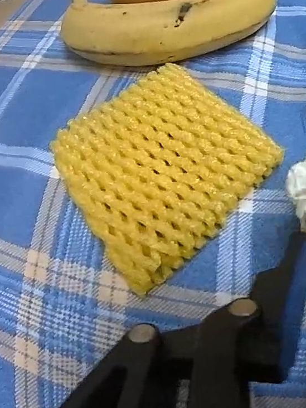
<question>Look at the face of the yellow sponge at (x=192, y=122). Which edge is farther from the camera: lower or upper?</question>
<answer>the upper edge</answer>
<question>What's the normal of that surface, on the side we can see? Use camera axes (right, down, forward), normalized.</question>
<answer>(-0.15, -0.38, -0.91)</answer>
